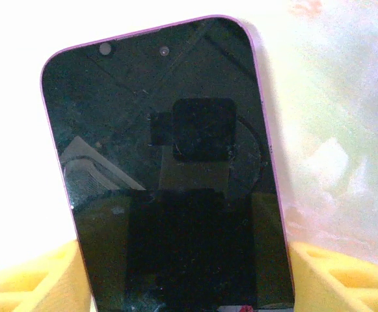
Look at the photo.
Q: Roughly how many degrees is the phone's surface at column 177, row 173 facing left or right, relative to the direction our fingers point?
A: 0°
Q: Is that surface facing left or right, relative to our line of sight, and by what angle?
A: Left by 2°
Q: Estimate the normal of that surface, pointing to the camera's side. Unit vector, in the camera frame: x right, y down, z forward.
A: x=0.00, y=0.06, z=-1.00
